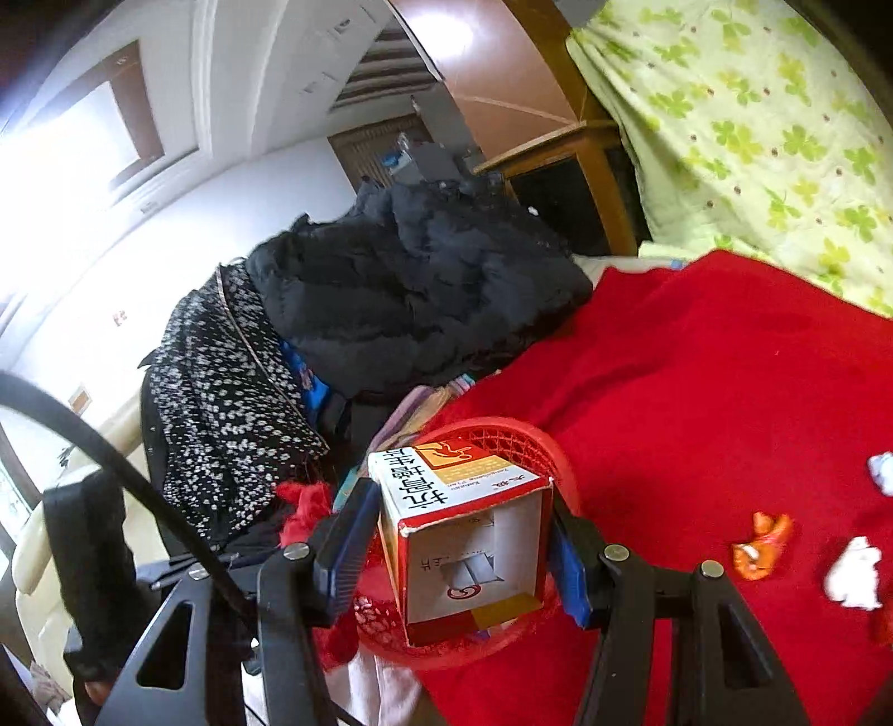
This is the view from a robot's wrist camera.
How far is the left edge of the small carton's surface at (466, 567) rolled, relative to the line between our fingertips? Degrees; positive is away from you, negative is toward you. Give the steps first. Normal (right, down, forward): x=0.19, y=0.12, z=-0.97
Line between the fingertips: x=1.00, y=0.00, z=-0.01
Result: -12
